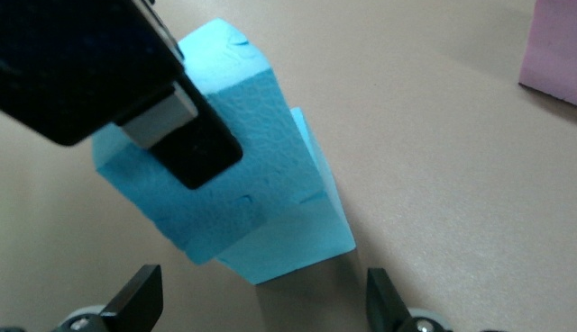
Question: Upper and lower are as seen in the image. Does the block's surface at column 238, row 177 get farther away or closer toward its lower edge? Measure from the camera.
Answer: Farther away.

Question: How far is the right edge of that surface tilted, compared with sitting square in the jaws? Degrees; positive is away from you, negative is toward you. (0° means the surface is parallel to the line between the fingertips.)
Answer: 17

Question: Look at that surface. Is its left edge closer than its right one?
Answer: Yep.

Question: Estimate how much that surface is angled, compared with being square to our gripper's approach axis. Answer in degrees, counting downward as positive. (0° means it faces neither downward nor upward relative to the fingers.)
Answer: 34

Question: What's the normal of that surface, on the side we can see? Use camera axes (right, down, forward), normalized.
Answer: [0.30, 0.65, -0.70]

